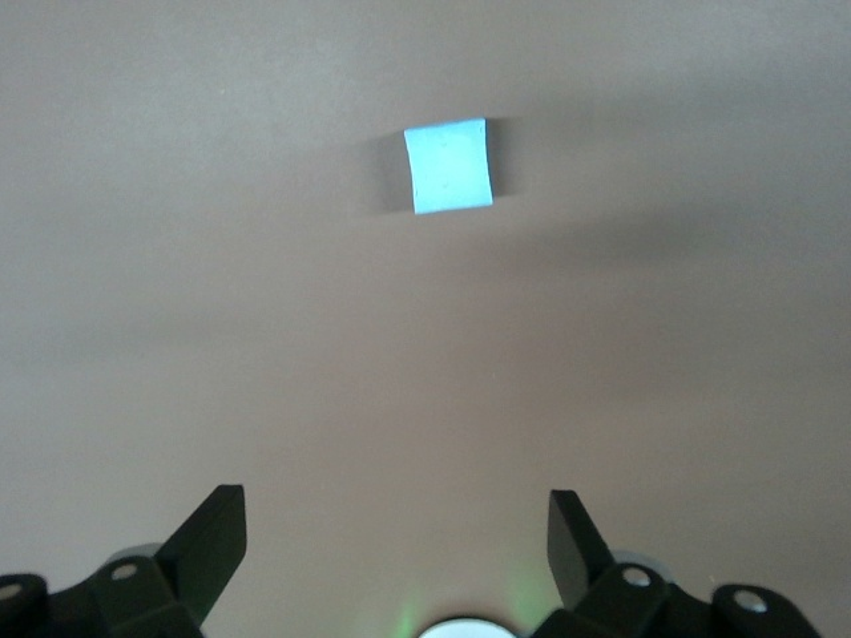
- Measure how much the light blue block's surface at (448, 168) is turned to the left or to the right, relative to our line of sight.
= Right by 2°
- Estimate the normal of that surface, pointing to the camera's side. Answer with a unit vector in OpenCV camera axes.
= [0.00, 0.38, -0.93]
